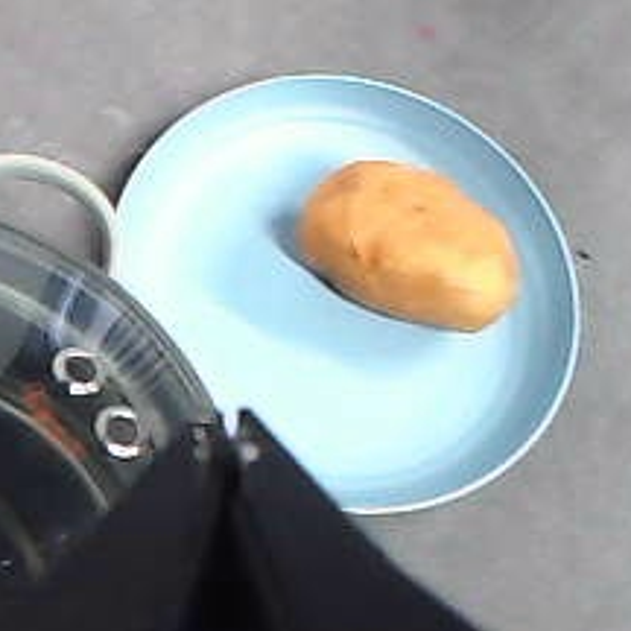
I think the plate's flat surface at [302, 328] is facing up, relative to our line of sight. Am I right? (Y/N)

Y

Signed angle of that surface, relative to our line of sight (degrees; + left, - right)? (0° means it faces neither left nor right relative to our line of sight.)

-10

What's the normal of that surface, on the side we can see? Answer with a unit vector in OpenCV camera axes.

[0.18, -0.38, -0.91]

